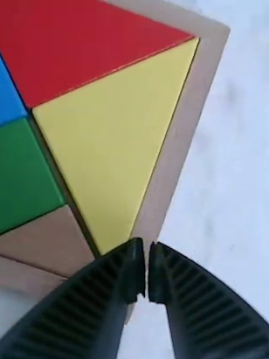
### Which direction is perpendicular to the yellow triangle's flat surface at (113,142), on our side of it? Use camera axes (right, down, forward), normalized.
[0.01, -0.15, -0.99]

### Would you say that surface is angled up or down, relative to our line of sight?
up

